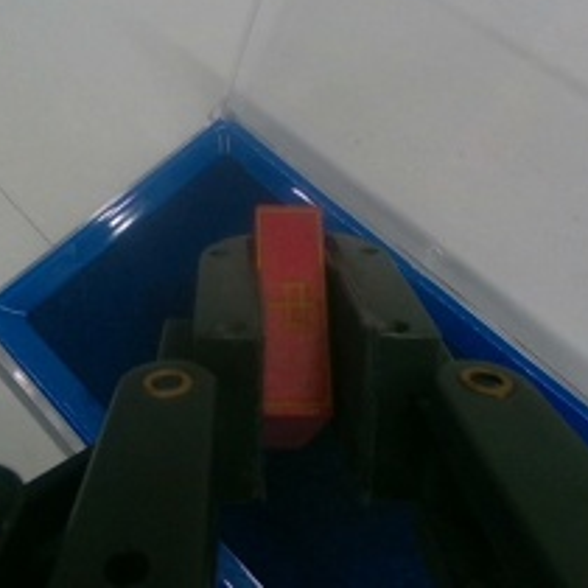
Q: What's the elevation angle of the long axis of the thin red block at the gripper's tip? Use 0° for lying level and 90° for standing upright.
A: 3°
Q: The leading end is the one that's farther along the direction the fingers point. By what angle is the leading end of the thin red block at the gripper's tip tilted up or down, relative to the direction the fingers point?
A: Up by 48°
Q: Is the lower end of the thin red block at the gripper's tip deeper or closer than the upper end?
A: Closer
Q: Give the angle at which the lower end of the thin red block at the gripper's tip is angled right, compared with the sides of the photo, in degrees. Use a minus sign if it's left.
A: 5
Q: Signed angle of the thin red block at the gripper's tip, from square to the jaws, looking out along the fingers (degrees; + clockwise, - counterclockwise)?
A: -3
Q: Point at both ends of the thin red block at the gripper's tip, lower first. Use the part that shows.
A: (305, 446) and (285, 204)
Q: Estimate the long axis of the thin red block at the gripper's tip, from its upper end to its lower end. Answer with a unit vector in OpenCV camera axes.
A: [0.08, 0.94, -0.34]
